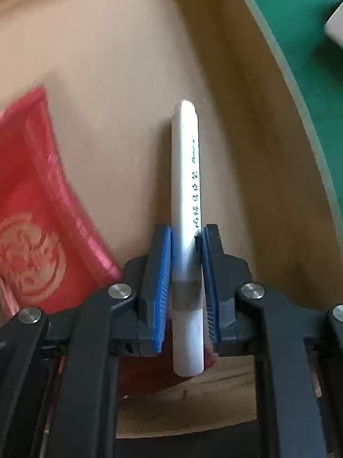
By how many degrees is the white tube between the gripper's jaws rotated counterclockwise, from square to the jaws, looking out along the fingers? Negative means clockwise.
1
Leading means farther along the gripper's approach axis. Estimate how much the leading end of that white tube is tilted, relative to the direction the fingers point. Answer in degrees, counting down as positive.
-55
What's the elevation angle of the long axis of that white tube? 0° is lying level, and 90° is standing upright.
1°
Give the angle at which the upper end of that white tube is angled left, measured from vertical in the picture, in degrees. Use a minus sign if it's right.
1
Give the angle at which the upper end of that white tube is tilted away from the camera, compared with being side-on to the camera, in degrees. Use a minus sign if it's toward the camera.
5
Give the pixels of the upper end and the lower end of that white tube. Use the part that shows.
column 184, row 100 and column 188, row 376
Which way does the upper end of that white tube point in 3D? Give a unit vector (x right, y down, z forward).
[0.00, -0.99, 0.10]
